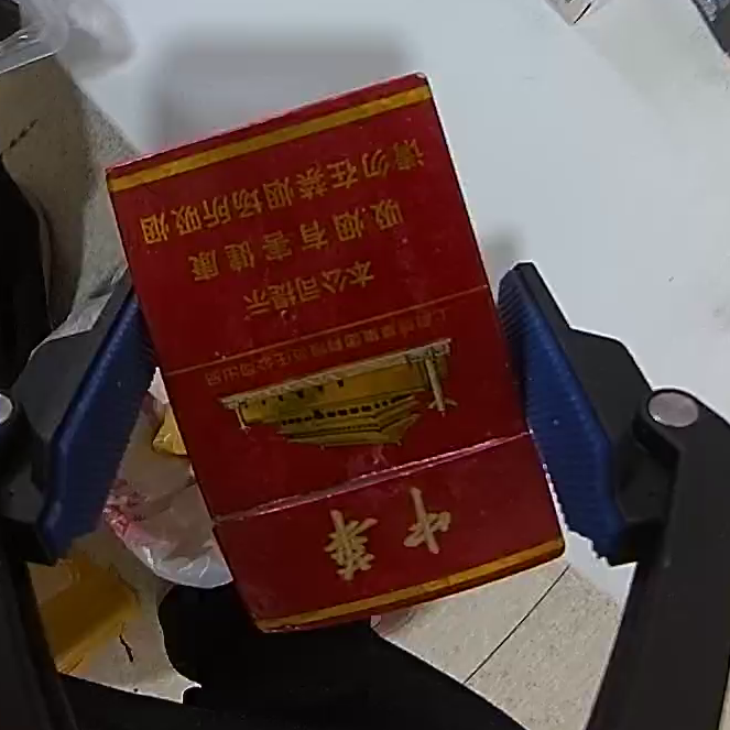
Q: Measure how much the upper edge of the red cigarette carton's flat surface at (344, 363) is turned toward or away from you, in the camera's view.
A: 8° toward me.
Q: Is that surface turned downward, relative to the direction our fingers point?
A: No.
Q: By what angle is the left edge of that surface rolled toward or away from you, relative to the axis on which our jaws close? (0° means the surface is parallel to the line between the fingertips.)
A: 1° away from me.
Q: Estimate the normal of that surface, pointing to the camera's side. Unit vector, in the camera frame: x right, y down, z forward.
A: x=0.03, y=0.13, z=-0.99
